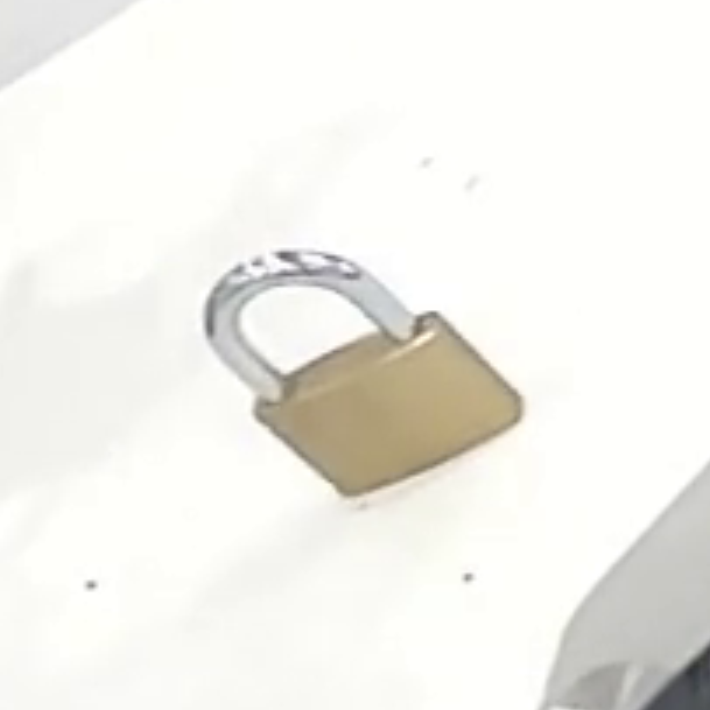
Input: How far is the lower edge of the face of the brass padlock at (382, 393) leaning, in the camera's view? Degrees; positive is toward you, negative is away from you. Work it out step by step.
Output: Normal (right, down, forward): [-0.13, 0.61, -0.79]
Result: -39
